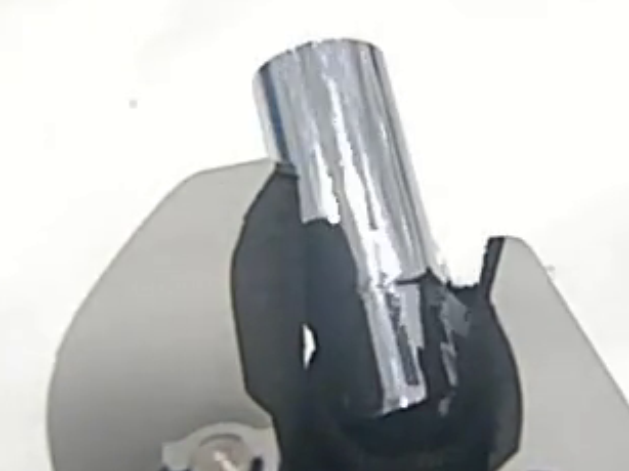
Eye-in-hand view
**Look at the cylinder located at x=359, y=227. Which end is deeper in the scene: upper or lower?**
Upper.

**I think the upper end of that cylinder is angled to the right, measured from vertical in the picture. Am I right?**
No.

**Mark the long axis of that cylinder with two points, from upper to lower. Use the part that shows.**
x=313, y=41 and x=404, y=411

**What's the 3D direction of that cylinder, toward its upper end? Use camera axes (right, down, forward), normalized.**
[-0.17, -0.81, 0.56]

